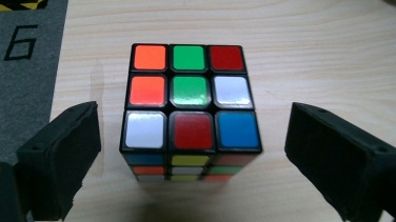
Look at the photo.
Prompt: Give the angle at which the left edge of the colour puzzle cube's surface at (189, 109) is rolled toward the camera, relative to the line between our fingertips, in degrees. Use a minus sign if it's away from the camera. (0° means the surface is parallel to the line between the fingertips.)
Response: 1

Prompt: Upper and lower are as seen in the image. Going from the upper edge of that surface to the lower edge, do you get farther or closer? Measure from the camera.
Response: closer

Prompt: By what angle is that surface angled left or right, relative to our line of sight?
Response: 5 degrees right

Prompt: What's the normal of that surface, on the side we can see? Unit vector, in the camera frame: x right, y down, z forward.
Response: x=0.11, y=-0.44, z=-0.89

